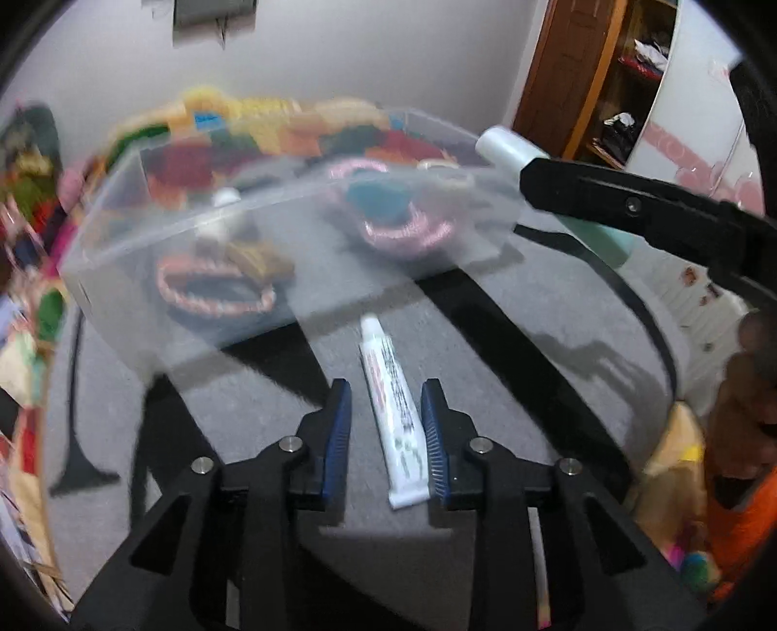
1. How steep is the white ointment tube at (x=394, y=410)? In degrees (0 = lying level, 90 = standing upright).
0 degrees
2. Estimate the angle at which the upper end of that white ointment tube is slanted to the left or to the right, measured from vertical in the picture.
14 degrees left
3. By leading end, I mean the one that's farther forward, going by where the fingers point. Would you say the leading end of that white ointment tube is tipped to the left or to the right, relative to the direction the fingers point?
Left
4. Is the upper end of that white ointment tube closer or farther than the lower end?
Farther
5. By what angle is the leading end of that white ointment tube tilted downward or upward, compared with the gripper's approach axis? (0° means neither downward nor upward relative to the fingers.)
35 degrees up
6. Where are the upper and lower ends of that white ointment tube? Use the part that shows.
(x=370, y=314) and (x=419, y=504)
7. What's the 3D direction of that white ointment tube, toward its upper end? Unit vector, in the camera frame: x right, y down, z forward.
(-0.22, -0.76, 0.61)
